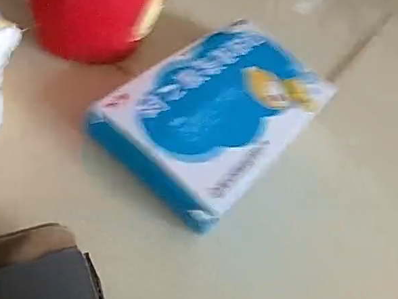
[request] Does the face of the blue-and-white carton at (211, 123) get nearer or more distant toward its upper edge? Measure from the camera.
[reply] More distant.
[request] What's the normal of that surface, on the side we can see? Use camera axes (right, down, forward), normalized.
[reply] (0.30, -0.55, -0.78)
